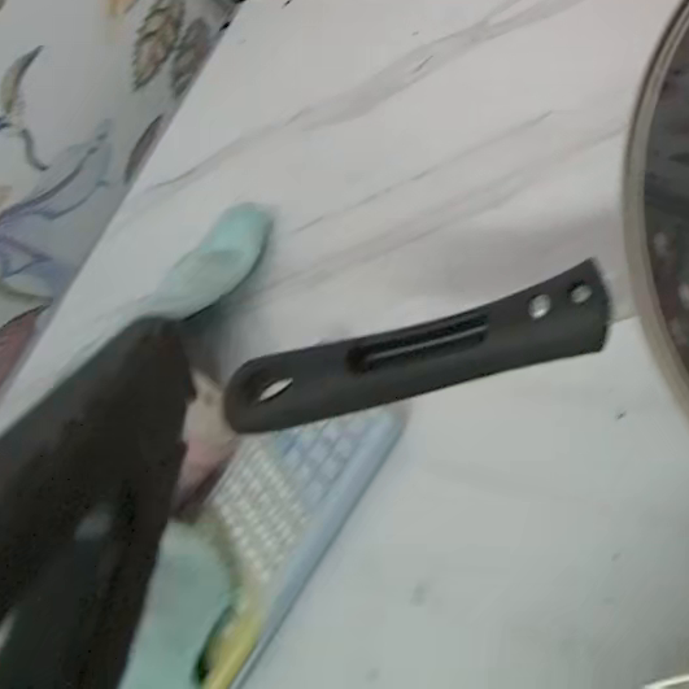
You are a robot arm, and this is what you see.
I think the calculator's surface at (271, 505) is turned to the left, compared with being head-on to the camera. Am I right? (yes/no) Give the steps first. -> Normal (right, down, forward): [-0.62, -0.37, -0.69]
Result: yes
